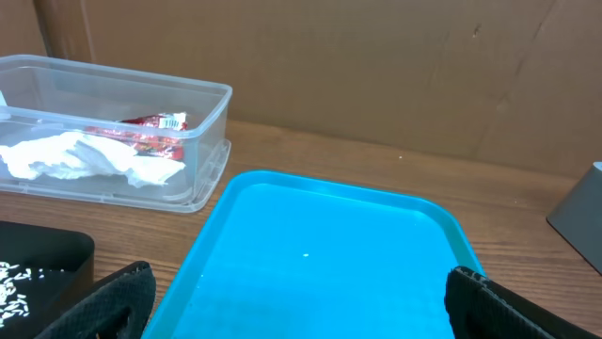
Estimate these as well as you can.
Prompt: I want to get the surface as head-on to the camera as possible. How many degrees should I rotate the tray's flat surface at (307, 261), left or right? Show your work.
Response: Normal (right, down, forward): [0.15, -0.85, -0.51]
Result: Turn it 13 degrees left

